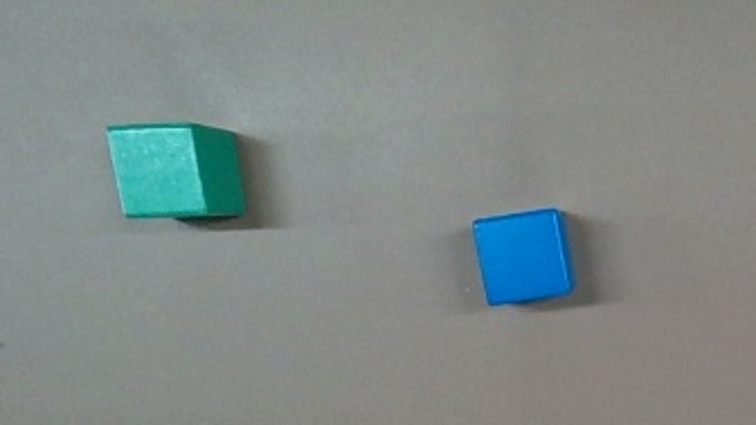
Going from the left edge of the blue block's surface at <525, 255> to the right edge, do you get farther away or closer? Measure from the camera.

closer

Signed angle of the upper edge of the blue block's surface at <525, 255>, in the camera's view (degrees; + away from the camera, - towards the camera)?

-3

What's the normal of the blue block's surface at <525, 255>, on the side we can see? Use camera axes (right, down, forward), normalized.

[-0.29, 0.01, -0.96]

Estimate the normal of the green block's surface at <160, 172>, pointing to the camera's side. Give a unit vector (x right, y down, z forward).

[-0.29, -0.02, -0.96]

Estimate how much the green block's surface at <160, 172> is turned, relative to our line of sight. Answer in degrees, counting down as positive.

-2

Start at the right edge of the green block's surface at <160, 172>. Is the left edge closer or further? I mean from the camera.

further

